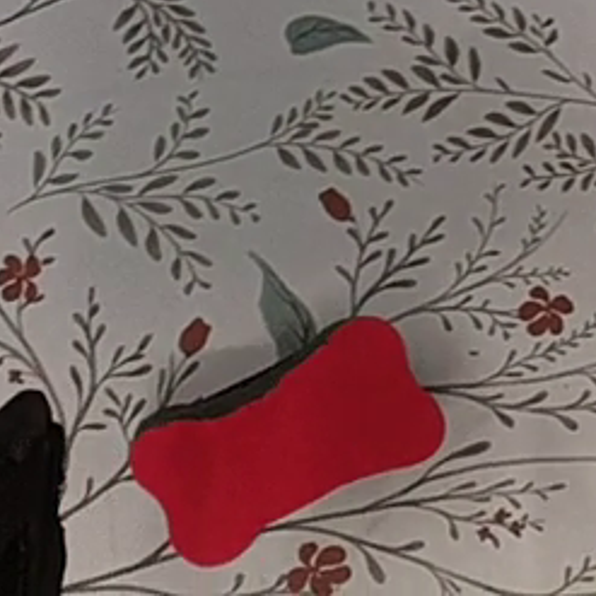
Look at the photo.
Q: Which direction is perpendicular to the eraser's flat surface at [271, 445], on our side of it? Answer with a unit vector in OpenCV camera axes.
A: (0.08, -0.04, -1.00)
